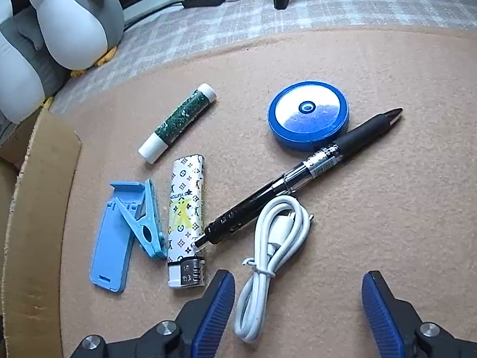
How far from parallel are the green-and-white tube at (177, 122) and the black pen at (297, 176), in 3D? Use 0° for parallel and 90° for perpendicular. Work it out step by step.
Ends: upper (212, 88); lower (144, 158)
Axis, lower to upper (right, down, forward): (0.67, -0.73, 0.08)
Other ends: right (403, 110); left (194, 245)
Other axis, left to right: (0.84, -0.54, -0.01)
Result: 15 degrees.

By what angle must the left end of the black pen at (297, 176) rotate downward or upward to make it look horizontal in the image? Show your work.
Ends: left (194, 245); right (403, 110)
Result: Turn it up by 33 degrees.

